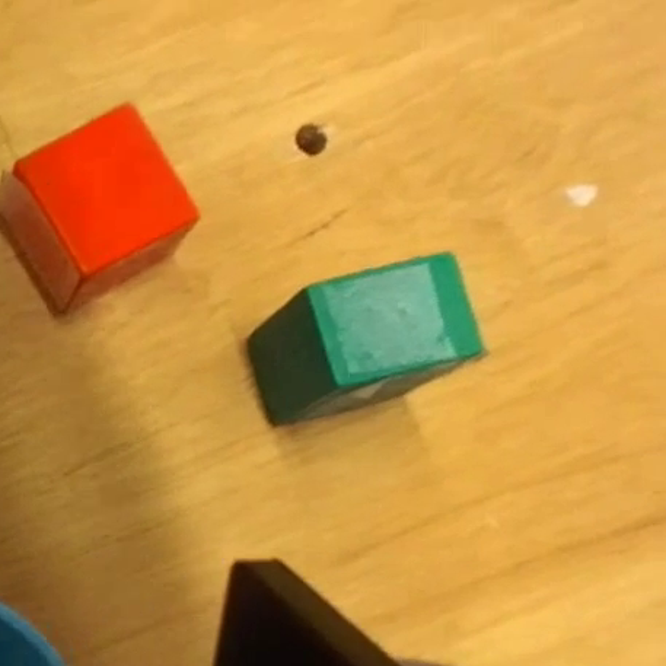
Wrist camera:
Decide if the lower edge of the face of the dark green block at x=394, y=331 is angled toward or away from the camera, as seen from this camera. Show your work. Normal (right, down, forward): [0.41, -0.24, -0.88]
Result: toward the camera
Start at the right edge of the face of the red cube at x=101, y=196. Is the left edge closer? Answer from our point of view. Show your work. Normal (right, down, forward): [0.41, -0.29, -0.86]
Result: yes
